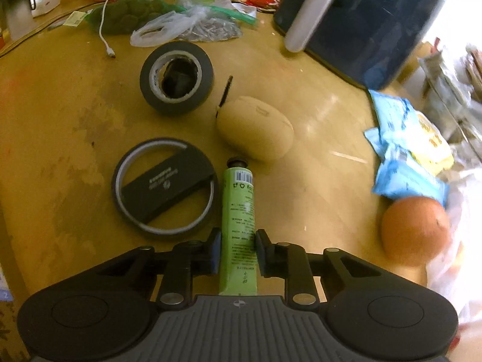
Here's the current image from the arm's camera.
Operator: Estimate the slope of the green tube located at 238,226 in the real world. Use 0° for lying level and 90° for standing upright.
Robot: 12°
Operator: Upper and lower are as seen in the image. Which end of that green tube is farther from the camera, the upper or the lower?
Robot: upper
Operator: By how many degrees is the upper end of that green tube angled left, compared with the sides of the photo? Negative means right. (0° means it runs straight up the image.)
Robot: 1
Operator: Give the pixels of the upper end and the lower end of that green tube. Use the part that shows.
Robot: 237,158 and 239,295
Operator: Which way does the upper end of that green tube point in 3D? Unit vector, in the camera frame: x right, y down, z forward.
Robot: [-0.02, -0.78, 0.63]
